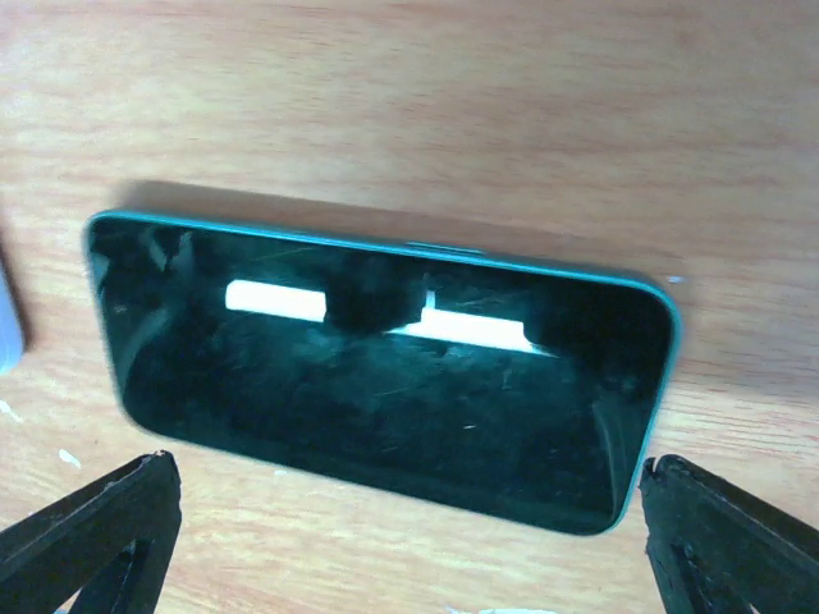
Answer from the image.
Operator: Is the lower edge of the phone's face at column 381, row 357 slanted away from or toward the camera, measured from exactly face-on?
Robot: Away.
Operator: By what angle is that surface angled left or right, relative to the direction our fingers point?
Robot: Left by 14°.
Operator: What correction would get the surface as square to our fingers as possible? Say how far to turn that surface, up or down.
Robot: Turn it down by 4°.
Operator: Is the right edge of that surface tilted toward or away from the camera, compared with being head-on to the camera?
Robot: Toward.
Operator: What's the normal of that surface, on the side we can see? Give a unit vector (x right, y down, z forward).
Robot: [-0.25, 0.36, -0.90]
